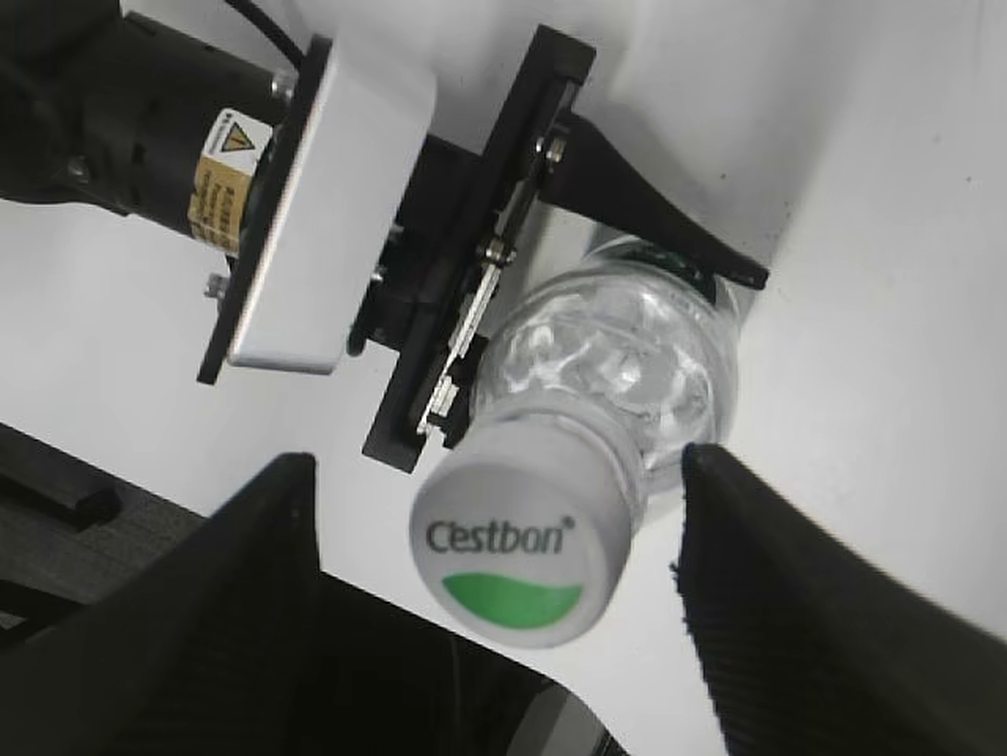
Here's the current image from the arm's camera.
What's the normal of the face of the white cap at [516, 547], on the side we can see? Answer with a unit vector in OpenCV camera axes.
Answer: [-0.24, 0.21, -0.95]
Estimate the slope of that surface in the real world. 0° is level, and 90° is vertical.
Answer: 8 deg
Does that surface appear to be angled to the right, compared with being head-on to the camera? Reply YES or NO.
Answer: NO
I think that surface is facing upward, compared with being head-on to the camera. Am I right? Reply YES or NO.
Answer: NO
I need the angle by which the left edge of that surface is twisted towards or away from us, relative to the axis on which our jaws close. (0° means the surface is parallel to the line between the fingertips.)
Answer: 15 deg away
